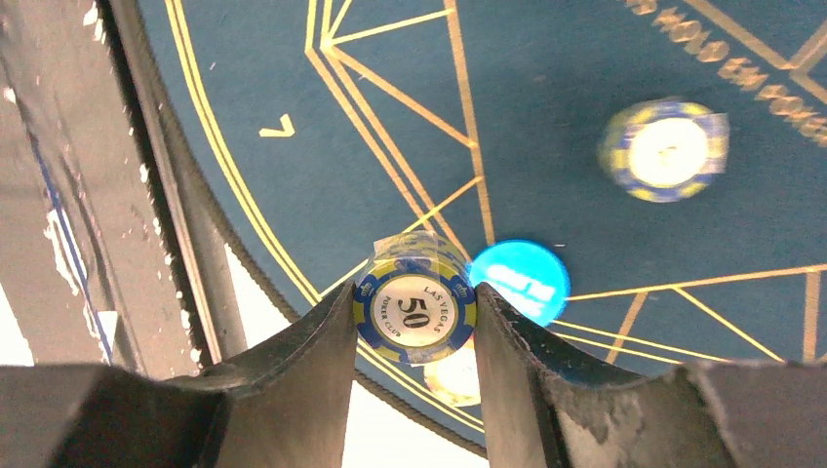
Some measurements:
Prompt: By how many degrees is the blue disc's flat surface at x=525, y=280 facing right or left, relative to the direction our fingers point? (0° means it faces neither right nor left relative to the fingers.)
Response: 8° left

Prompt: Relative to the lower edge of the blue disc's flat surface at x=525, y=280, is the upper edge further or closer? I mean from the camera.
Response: closer

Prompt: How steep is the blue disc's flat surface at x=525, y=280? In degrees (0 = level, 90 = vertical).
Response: 3°

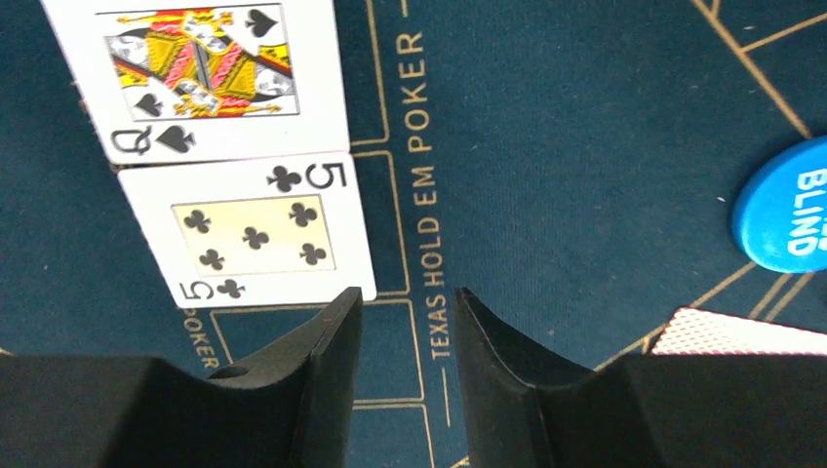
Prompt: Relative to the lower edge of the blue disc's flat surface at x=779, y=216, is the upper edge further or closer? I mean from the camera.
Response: closer

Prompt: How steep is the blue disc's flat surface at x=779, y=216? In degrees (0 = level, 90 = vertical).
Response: 2°

